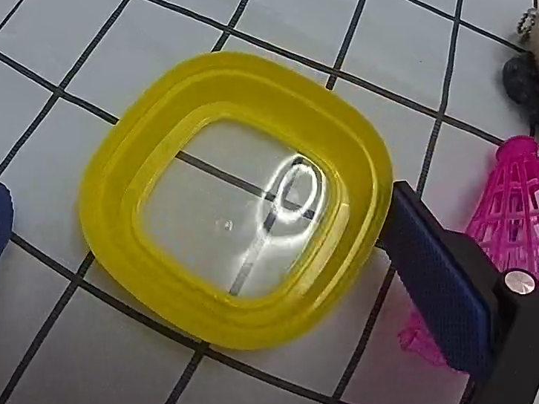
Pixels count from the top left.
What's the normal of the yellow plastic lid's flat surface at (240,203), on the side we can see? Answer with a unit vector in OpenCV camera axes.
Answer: (0.11, -0.26, -0.96)
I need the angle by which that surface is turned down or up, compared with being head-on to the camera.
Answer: Up by 15°
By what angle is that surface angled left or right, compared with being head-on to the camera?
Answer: Right by 3°
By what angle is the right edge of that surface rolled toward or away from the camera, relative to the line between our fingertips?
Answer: Toward the camera by 3°
